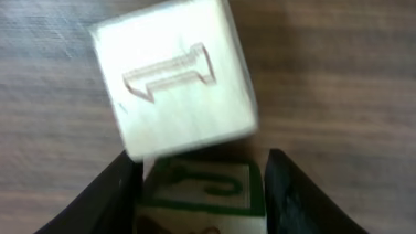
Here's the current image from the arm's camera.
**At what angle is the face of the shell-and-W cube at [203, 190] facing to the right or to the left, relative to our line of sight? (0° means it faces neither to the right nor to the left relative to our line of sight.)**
right by 5 degrees

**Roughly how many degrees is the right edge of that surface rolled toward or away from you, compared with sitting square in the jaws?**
away by 2 degrees

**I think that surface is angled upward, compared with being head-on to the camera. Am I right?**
yes

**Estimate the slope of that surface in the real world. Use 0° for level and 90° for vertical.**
88 degrees

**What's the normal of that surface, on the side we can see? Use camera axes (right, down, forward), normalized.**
[0.04, -0.97, -0.25]

